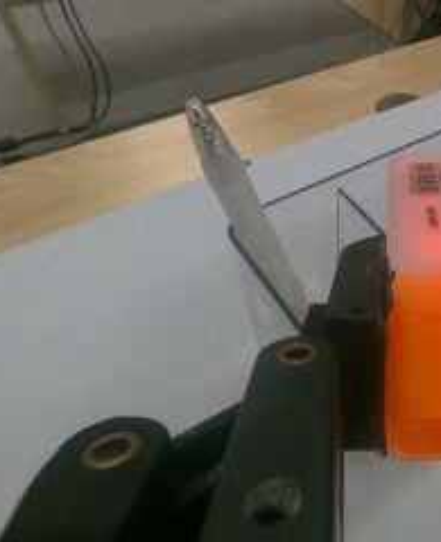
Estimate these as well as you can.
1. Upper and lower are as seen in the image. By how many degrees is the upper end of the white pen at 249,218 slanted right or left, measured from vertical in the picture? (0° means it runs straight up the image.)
26° left.
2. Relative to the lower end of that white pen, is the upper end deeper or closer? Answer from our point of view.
Closer.
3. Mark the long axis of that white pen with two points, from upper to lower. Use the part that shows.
189,99 and 302,326
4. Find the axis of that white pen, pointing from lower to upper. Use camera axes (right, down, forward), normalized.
[-0.44, -0.83, -0.33]
